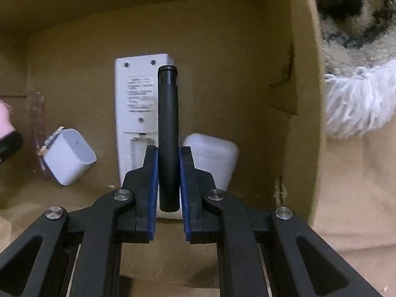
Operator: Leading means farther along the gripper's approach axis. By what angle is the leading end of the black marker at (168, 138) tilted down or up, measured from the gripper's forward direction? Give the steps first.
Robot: Ends: upper (167, 64); lower (169, 212)
Axis, lower to upper (right, down, forward): [-0.03, -1.00, 0.04]
Fingers: [-0.12, -0.47, 0.87]
Result: Up by 59 deg
